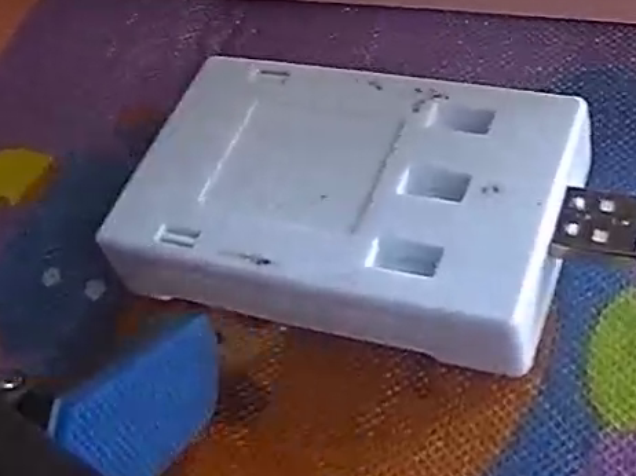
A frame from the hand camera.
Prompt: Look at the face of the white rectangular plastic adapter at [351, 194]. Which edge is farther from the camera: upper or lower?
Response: the upper edge

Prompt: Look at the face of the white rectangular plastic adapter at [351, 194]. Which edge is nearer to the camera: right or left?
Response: the right edge

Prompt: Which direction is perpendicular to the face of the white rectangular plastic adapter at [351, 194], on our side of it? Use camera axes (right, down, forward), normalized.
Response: [-0.25, -0.59, -0.77]

